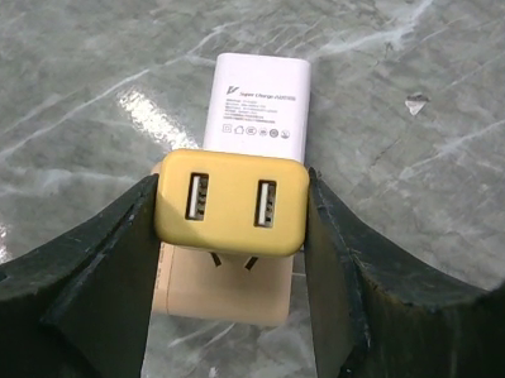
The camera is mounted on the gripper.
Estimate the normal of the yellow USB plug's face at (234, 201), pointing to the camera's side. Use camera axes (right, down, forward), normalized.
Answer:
(-0.01, -0.18, -0.98)
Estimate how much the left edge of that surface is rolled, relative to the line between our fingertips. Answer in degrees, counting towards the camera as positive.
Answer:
0
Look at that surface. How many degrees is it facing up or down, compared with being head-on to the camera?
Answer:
Up by 9°.
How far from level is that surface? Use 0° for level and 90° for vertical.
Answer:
3°.
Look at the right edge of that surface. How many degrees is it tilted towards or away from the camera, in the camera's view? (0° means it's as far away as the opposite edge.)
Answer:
Towards by 3°.
